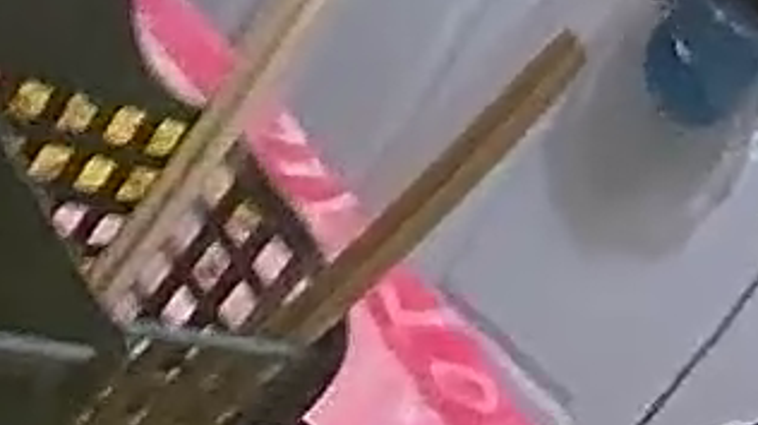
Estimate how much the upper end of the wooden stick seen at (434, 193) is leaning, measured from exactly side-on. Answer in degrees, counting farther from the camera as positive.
-9
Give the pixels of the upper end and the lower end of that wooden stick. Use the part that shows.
(580, 40) and (282, 340)
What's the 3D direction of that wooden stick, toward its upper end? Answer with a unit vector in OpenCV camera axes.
x=0.72, y=-0.67, z=-0.19
